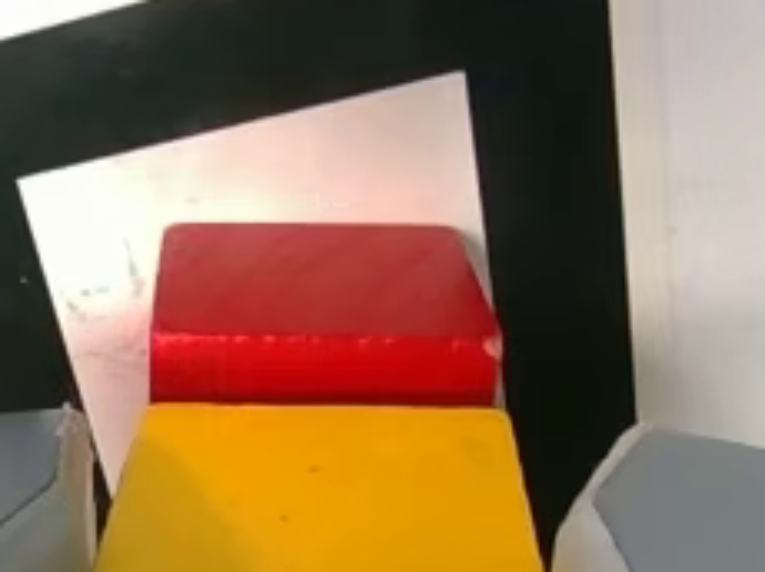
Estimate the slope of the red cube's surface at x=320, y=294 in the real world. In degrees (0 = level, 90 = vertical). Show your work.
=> Normal (right, down, forward): (0.07, -0.93, -0.35)
Up: (0.09, 0.35, -0.93)
Result: 90°
